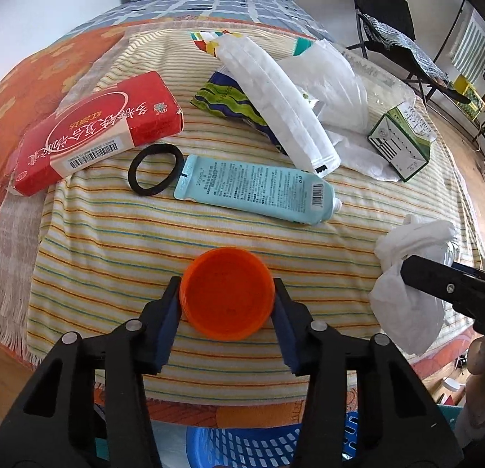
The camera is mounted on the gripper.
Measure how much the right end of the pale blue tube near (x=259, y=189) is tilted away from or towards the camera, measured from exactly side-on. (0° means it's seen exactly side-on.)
2 deg away from the camera
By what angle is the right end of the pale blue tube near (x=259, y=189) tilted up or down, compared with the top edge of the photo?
12 deg down
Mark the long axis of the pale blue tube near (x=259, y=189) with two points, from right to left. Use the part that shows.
(x=340, y=208) and (x=177, y=174)
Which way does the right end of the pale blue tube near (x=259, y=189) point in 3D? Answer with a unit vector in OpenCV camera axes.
x=0.98, y=0.21, z=0.00
